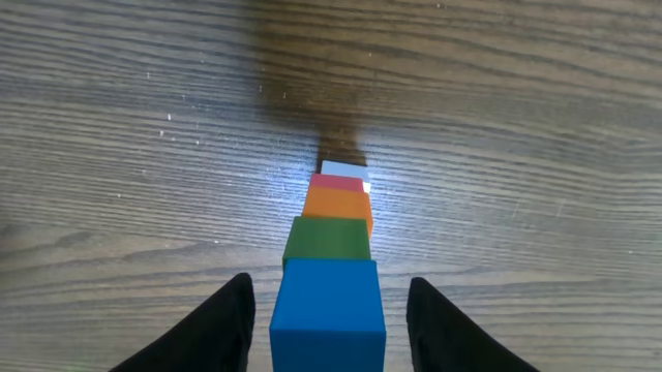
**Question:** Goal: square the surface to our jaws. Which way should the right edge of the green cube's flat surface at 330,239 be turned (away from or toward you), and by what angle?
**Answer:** 0°

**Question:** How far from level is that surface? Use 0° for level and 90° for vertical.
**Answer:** 81°

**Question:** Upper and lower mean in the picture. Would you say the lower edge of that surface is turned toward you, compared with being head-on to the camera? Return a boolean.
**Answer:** true

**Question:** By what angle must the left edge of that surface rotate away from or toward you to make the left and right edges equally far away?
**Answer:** turn it away from me by 2°

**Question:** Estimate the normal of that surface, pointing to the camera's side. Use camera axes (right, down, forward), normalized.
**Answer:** x=0.02, y=-0.86, z=-0.51

